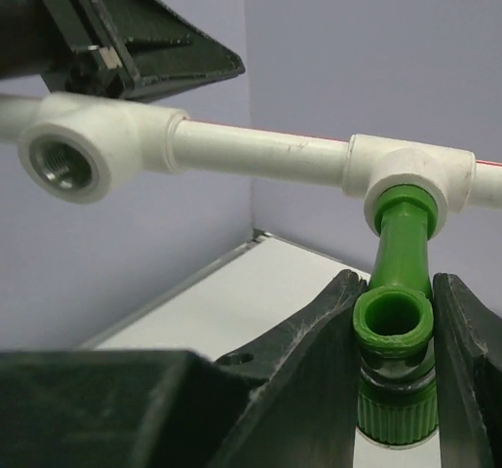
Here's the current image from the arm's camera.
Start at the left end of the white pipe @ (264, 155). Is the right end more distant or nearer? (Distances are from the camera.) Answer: nearer
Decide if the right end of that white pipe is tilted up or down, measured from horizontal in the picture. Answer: down
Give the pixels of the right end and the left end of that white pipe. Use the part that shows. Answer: (345, 167) and (172, 142)
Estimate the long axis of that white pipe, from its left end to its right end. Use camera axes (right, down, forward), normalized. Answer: [0.94, 0.14, -0.31]
